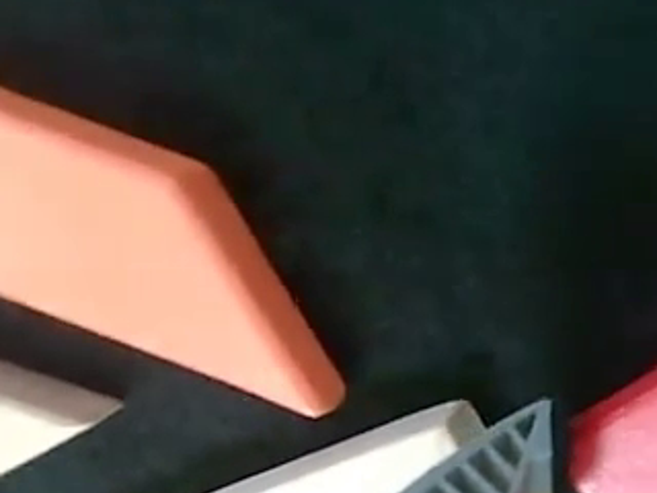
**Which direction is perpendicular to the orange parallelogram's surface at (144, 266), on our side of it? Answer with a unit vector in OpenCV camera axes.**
x=-0.45, y=0.34, z=-0.82

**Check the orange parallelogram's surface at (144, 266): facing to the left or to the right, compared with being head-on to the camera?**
Left.

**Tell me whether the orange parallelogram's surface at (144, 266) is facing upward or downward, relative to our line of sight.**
Down.

